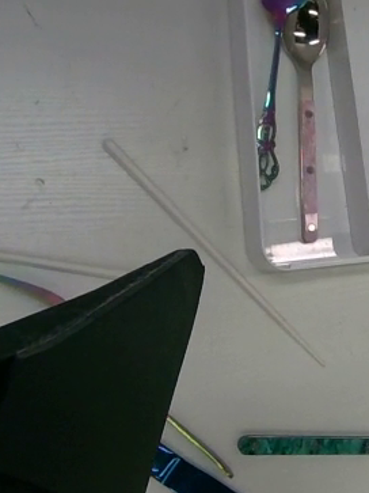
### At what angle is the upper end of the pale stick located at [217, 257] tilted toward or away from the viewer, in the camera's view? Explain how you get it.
Ends: upper [104, 141]; lower [324, 366]
Axis, lower to upper (right, down, forward): x=-0.69, y=-0.72, z=-0.06
Result: Toward by 7°

